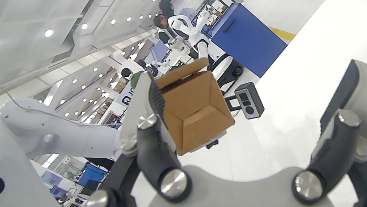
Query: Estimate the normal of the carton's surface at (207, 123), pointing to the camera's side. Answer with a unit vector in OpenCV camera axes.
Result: [0.04, 0.22, -0.97]
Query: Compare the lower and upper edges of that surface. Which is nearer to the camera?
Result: Upper.
